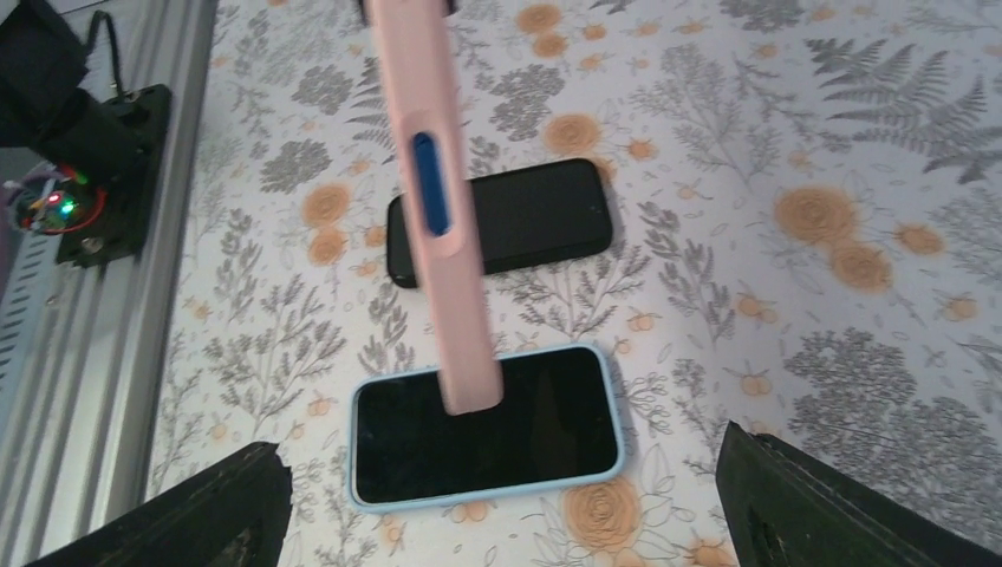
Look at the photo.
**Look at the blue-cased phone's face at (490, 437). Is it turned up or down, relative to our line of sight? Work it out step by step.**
Normal (right, down, forward): (-0.19, -0.47, -0.86)
Result: Up

